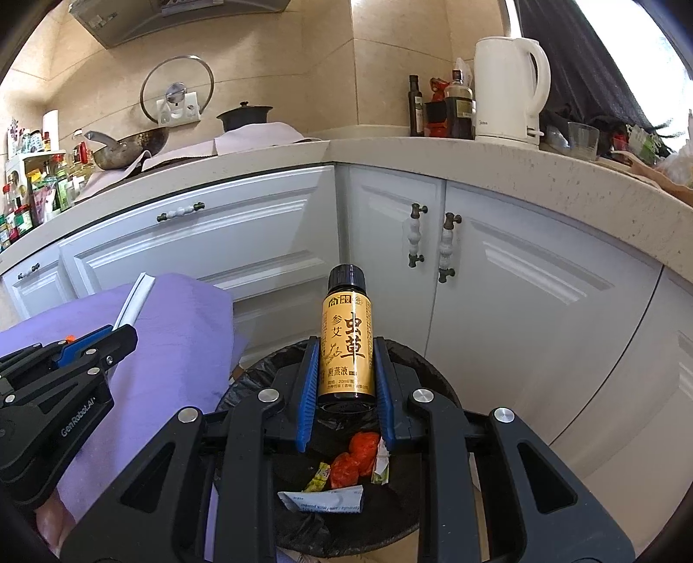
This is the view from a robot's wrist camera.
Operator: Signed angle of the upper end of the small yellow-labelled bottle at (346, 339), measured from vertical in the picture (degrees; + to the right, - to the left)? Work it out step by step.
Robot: Ends: upper (345, 264); lower (347, 413)
Result: -1
